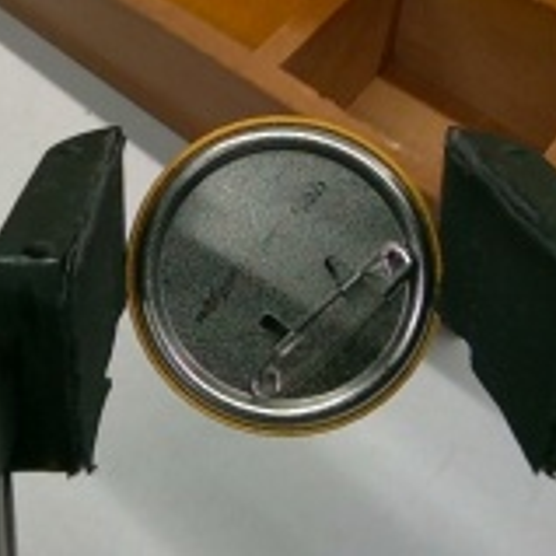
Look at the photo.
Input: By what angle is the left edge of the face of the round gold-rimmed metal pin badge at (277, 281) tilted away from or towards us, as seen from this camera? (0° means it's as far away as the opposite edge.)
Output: away from us by 2 deg
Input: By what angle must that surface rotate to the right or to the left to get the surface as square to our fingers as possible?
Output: turn it to the right by 8 deg
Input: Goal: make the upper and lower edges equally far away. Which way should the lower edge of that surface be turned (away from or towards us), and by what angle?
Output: turn it away from us by 4 deg
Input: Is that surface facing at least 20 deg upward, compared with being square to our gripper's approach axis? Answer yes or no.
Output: yes
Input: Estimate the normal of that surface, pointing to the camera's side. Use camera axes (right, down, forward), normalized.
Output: x=-0.03, y=-0.07, z=-1.00
